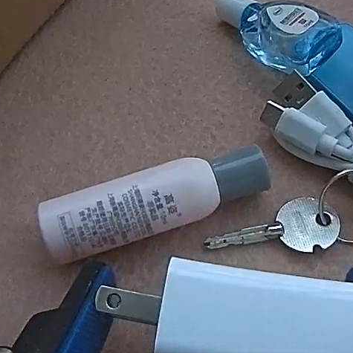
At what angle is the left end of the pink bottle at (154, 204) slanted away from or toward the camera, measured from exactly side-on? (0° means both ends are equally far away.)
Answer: 5° toward.
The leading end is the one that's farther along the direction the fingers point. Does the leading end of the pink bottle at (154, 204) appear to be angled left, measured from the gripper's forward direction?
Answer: No.
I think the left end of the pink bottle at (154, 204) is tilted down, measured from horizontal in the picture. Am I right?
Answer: Yes.
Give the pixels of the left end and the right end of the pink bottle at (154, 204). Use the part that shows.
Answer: (42, 242) and (266, 163)
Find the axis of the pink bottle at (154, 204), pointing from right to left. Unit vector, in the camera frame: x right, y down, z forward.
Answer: (-0.93, 0.32, -0.14)
